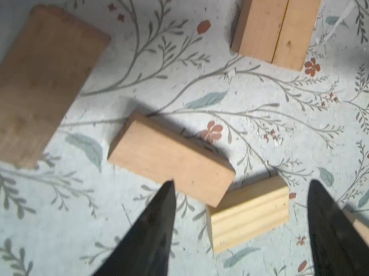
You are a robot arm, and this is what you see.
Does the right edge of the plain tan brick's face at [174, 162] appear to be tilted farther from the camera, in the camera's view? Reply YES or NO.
YES
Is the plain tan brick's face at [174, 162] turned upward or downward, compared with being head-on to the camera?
Downward.
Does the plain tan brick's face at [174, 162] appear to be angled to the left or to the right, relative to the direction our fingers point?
To the right.
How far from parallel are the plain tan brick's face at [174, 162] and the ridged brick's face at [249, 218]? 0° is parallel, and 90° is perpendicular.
1°.
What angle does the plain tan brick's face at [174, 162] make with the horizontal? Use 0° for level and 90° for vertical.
1°.
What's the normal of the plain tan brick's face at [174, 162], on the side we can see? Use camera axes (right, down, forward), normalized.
x=0.20, y=0.43, z=-0.88
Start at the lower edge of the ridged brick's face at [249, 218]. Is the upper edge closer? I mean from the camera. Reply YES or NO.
YES
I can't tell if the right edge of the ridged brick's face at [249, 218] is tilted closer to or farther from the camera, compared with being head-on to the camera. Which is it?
Farther from the camera.
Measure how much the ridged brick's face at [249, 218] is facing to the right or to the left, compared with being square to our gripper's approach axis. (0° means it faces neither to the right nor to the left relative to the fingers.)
To the right by 22°.
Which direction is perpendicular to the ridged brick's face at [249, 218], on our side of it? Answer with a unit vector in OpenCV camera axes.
x=0.18, y=0.42, z=-0.89
